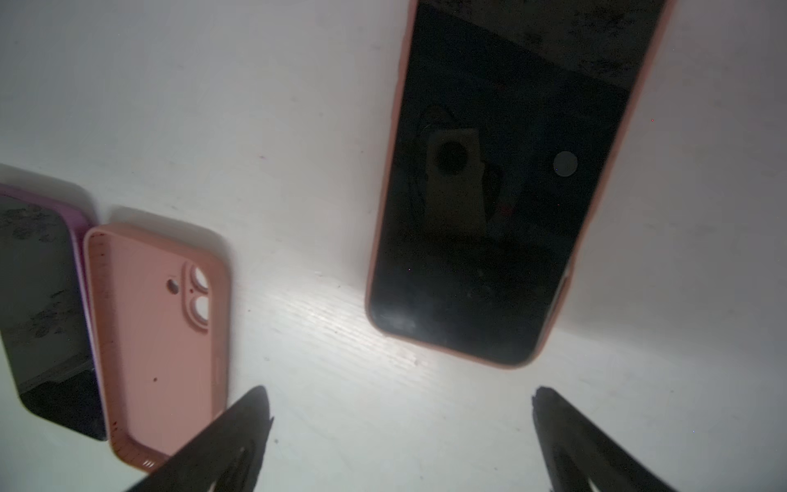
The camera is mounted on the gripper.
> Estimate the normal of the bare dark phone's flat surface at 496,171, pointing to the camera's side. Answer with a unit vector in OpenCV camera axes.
(-0.16, 0.28, -0.95)
